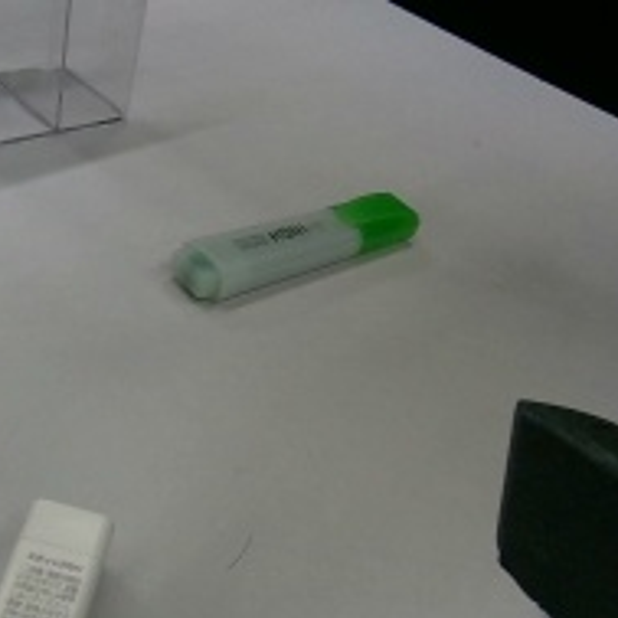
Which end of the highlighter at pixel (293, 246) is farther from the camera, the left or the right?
The right end
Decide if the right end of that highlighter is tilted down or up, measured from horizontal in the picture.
Up
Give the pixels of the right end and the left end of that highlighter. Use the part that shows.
(417, 208) and (176, 282)
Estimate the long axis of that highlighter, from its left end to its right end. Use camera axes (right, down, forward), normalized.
x=0.68, y=-0.26, z=0.69
